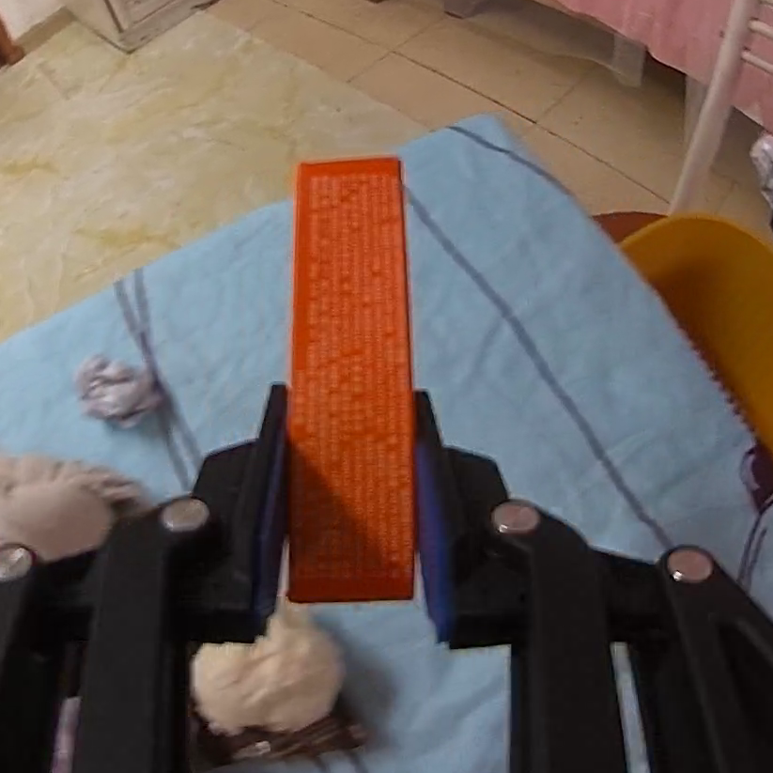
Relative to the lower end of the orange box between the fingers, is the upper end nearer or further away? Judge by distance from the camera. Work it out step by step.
Ends: upper <348, 158>; lower <349, 602>
Axis, lower to upper (right, down, forward): x=-0.02, y=-0.98, z=0.20
Result: further away
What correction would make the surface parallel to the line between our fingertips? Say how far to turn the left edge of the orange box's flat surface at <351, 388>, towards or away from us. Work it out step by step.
Normal (right, down, forward): x=0.00, y=-0.19, z=-0.98
Line between the fingertips: x=1.00, y=0.00, z=0.08
Result: turn it towards us by 5°
